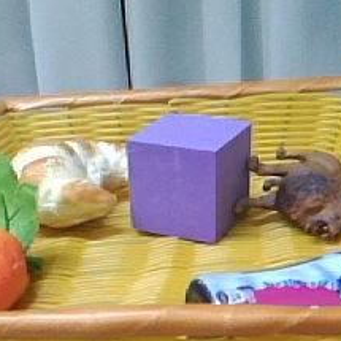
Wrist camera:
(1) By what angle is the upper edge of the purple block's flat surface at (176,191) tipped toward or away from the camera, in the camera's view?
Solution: 24 degrees toward the camera.
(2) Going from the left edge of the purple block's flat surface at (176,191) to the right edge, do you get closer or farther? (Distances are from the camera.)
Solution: Closer.
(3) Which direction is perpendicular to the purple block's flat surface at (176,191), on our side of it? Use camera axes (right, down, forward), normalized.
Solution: x=-0.46, y=0.34, z=-0.82
